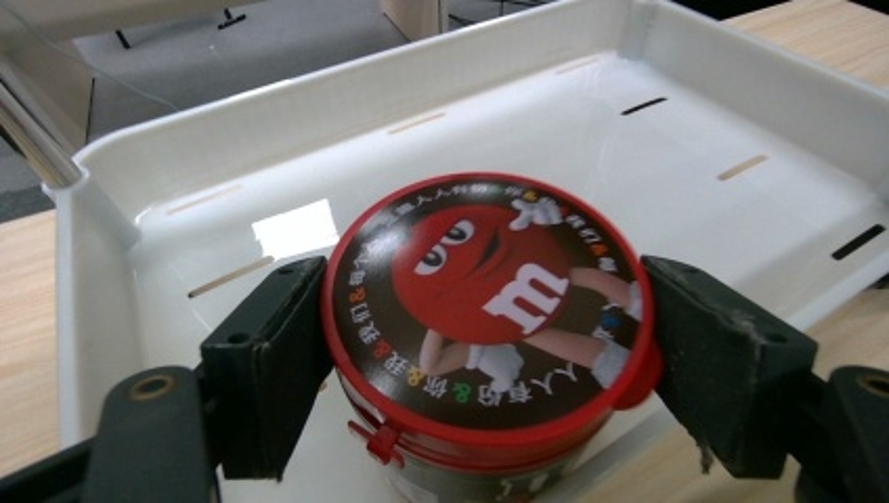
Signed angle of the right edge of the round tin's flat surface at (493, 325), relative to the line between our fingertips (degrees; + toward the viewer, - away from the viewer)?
0
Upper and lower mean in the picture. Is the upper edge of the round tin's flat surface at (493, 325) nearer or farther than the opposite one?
farther
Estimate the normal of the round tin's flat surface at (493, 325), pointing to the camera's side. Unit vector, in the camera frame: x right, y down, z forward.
(0.00, -0.62, -0.79)
